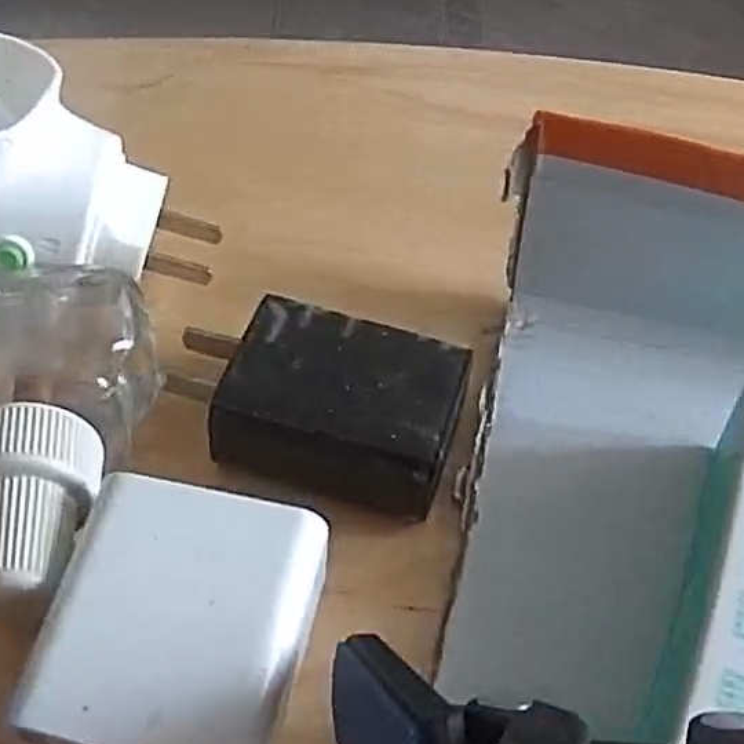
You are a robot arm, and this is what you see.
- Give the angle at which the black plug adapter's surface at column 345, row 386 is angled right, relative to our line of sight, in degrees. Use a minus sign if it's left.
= 3
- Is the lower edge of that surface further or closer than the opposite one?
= closer
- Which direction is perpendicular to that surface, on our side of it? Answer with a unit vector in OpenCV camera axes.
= [0.07, -0.63, -0.78]
